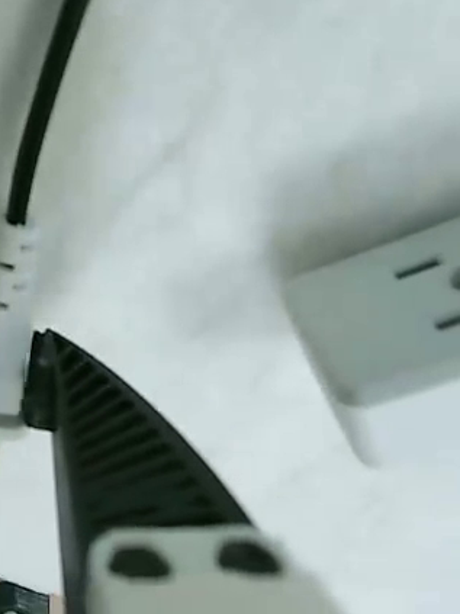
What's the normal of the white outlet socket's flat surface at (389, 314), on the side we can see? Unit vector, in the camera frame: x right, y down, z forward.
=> (-0.32, -0.62, -0.71)
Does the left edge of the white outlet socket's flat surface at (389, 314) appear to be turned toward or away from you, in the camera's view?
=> Away.
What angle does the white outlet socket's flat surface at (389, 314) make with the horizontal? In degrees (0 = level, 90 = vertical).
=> 87 deg.
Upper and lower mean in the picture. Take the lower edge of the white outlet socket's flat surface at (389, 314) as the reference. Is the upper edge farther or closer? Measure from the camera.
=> Farther.
